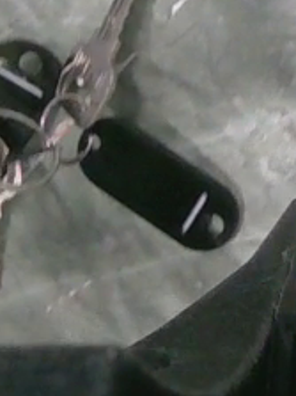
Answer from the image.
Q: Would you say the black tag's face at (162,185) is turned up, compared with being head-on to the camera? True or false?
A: False.
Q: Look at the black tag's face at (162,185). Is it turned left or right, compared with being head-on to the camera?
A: Left.
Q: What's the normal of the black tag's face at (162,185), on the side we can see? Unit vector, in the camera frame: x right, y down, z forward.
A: x=-0.46, y=0.21, z=-0.86
